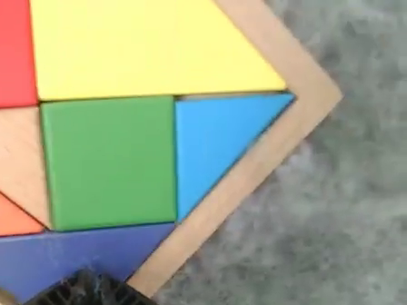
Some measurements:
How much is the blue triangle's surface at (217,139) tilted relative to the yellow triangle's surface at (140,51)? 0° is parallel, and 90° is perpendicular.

1 deg

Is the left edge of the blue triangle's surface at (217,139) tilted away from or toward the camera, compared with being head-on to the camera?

toward

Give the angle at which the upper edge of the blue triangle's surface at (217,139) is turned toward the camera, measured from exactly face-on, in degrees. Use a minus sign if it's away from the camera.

4

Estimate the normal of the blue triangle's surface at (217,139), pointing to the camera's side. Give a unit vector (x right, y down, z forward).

[0.32, 0.09, -0.94]

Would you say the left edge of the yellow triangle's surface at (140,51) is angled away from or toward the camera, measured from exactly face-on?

toward

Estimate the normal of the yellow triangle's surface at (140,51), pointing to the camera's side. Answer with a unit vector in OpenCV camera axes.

[0.30, 0.07, -0.95]

